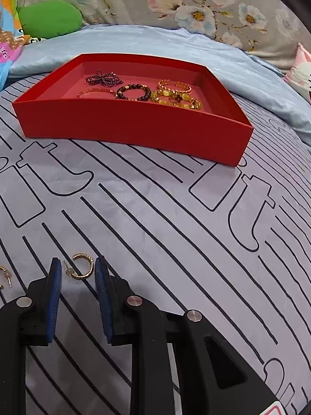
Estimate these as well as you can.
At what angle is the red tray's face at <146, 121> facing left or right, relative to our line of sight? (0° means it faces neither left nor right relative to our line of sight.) 2 degrees left.
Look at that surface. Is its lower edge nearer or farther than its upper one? Farther.
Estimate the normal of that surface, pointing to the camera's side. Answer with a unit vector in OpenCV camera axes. (-0.07, 0.82, -0.57)
